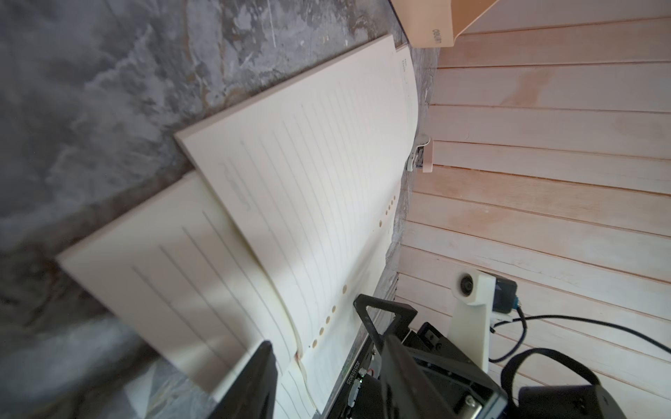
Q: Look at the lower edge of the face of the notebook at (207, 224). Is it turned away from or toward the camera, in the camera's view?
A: Away from the camera.
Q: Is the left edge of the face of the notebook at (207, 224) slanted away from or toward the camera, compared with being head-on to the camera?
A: Toward the camera.
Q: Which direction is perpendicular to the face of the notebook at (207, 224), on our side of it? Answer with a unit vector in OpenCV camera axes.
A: x=0.84, y=0.13, z=-0.53
